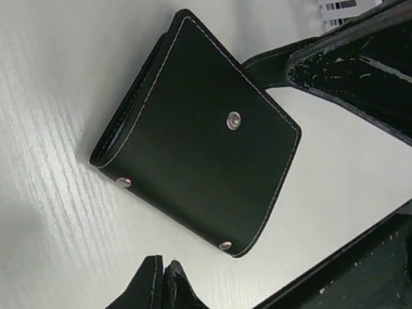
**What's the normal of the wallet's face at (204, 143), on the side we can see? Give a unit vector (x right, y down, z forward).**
x=0.68, y=0.12, z=-0.73

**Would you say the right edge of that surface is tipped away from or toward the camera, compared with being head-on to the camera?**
Away from the camera.

